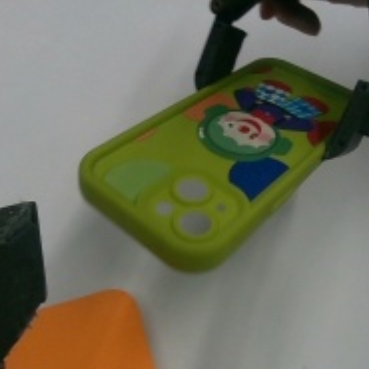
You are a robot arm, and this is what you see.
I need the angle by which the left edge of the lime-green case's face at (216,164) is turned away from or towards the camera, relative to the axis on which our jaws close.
6° towards.

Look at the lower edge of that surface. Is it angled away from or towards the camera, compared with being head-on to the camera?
Towards.

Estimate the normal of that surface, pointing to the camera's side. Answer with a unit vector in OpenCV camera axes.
(0.05, -0.72, -0.69)

